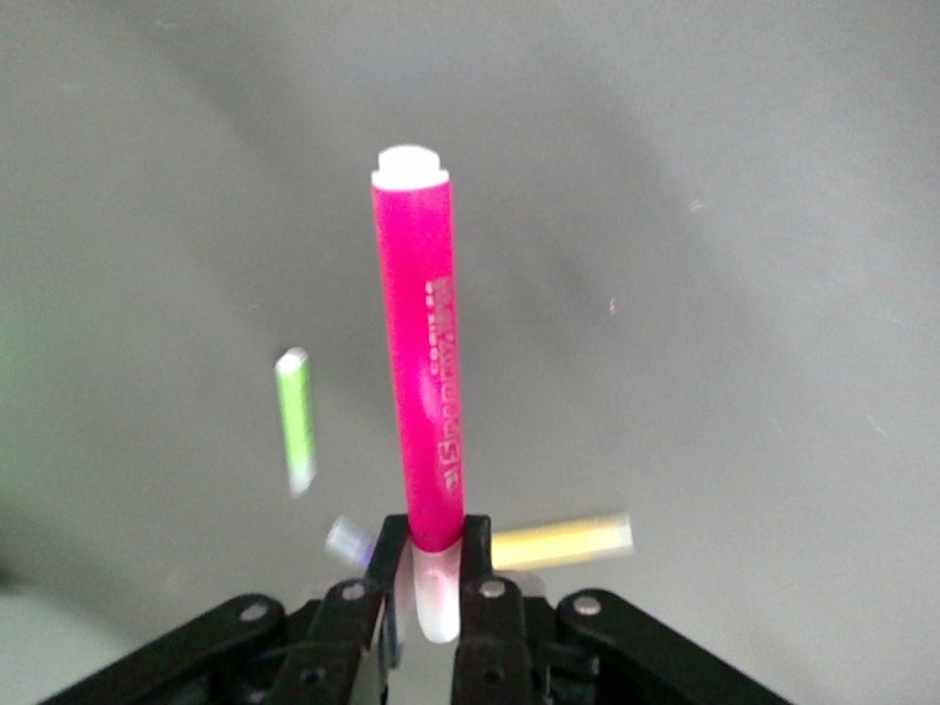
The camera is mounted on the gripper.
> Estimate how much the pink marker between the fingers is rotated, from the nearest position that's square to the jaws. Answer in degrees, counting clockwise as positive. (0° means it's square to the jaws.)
-1
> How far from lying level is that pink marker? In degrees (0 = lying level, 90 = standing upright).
10°
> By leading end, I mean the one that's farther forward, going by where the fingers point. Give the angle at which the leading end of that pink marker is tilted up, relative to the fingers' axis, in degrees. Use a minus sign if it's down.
-67
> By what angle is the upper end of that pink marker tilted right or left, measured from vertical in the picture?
5° left
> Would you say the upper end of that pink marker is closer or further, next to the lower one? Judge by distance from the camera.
closer
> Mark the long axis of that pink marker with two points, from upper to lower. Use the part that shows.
406,145 and 446,642
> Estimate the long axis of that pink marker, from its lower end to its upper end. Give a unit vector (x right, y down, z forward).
x=-0.03, y=-0.89, z=-0.46
